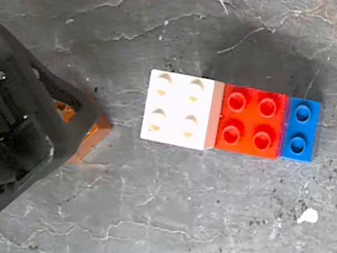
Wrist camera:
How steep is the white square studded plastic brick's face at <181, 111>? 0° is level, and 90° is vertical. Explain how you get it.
Normal (right, down, forward): (-0.31, -0.07, -0.95)
Up: (-0.33, 0.00, -0.94)
Result: 4 degrees
